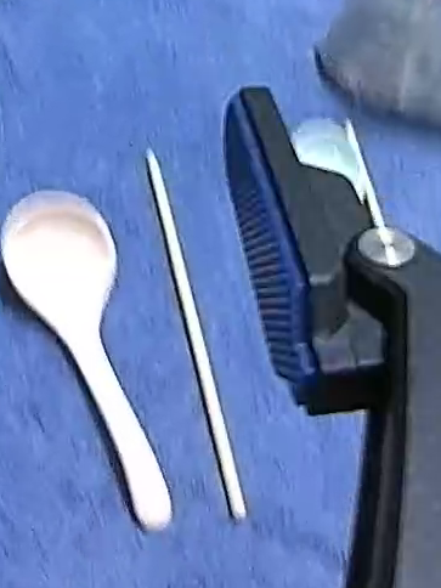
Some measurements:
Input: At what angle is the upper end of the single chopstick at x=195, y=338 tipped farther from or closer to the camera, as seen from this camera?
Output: Farther from the camera by 24 degrees
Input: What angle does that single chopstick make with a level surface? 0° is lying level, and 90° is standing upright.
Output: 1 degree
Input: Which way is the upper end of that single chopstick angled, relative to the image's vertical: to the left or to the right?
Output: To the left
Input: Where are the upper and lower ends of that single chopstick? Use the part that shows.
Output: x=151, y=151 and x=240, y=520
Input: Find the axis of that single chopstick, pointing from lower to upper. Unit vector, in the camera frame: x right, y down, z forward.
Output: [-0.24, -0.87, 0.42]
